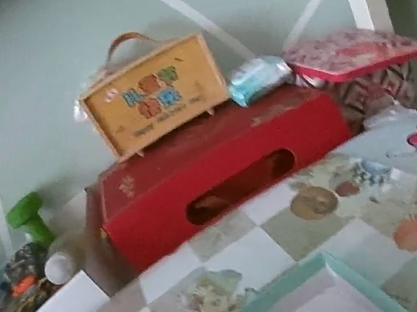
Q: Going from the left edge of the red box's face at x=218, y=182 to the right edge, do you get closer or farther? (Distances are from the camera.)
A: farther
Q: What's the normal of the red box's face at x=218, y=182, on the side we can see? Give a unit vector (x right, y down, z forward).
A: (0.11, -0.11, -0.99)
